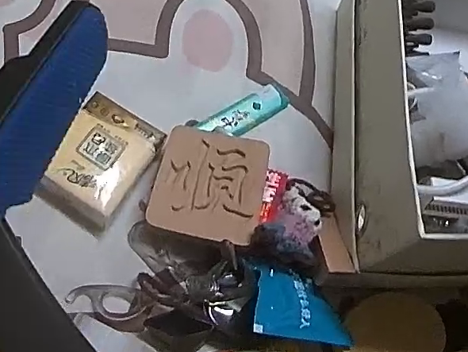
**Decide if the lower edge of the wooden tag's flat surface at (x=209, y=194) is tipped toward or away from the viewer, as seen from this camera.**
Toward

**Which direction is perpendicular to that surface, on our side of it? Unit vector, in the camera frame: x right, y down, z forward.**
[0.04, -0.44, -0.90]

